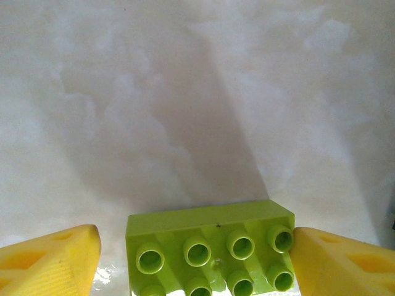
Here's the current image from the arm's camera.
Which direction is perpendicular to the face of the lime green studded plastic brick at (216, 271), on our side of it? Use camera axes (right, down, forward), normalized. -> x=0.16, y=0.09, z=-0.98
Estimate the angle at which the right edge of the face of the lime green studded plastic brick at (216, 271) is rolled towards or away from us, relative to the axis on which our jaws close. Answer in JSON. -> {"direction": "away", "degrees": 9}
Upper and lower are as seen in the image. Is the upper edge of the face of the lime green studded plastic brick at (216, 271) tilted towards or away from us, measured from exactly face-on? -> towards
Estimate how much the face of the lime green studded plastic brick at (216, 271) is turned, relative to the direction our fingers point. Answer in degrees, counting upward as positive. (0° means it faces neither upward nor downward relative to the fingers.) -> 20
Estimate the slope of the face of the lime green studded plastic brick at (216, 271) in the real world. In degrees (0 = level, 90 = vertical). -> 5°
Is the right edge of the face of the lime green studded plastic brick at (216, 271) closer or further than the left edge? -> further
